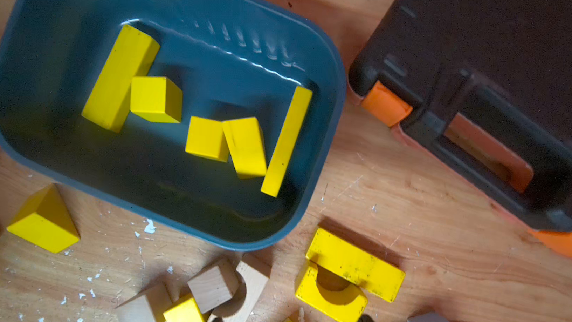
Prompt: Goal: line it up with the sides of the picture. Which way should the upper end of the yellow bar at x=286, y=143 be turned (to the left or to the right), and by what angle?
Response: turn it left by 20 deg

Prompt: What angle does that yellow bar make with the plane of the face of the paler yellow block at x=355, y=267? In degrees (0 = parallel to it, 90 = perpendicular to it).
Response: 1 deg

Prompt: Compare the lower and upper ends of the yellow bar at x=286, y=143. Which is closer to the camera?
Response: lower

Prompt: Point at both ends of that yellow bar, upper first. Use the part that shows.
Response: x=306, y=88 and x=267, y=194

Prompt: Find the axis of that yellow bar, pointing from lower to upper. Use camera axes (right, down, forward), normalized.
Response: [0.36, -0.93, 0.10]

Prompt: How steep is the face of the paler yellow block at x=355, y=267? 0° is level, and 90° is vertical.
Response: 1 deg

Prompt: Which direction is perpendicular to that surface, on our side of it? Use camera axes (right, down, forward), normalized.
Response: [-0.05, -0.14, -0.99]

